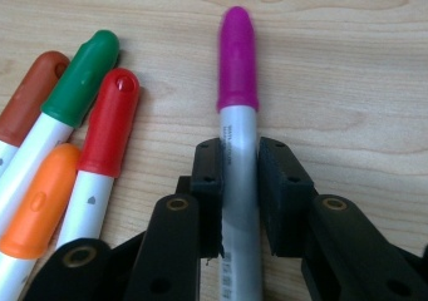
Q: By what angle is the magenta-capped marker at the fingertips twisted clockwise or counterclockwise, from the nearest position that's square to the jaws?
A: 3 degrees clockwise
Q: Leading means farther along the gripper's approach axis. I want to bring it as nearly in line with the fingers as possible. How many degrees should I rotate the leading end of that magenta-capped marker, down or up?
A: turn it 58 degrees down
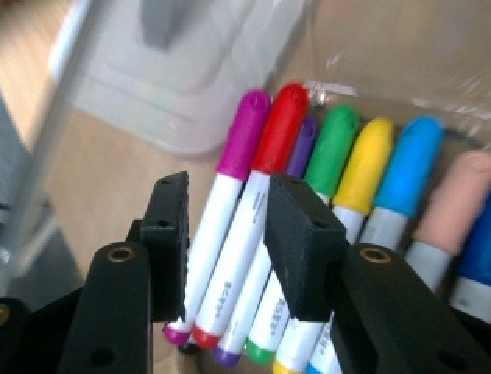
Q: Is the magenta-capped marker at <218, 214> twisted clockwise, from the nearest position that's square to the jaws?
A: yes
